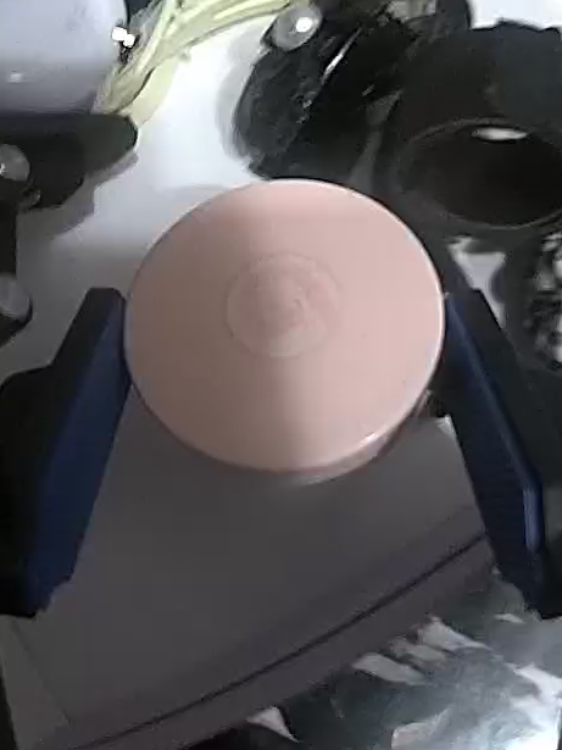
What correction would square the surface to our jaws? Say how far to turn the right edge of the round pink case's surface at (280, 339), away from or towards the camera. Turn it 6° away from the camera
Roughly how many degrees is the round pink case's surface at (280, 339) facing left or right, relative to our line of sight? 6° left
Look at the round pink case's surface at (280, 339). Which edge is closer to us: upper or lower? Lower
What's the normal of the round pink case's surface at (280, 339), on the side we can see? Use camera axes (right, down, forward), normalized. (-0.10, -0.32, -0.94)
